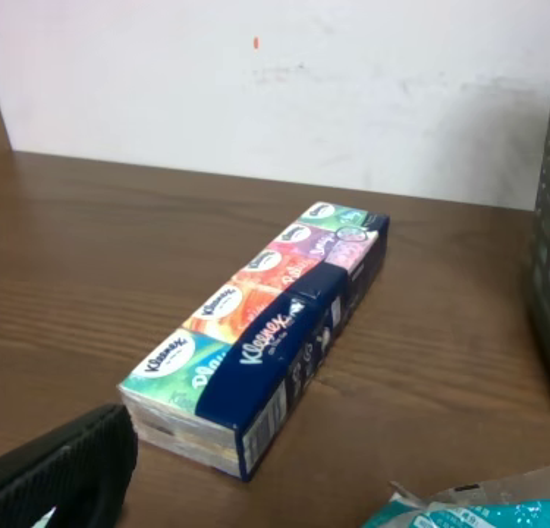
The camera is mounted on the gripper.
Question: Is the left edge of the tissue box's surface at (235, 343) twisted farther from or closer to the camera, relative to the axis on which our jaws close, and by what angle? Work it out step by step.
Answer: Normal (right, down, forward): x=-0.02, y=-0.83, z=-0.56
Line between the fingertips: x=0.98, y=0.01, z=-0.17
Result: Closer by 4°

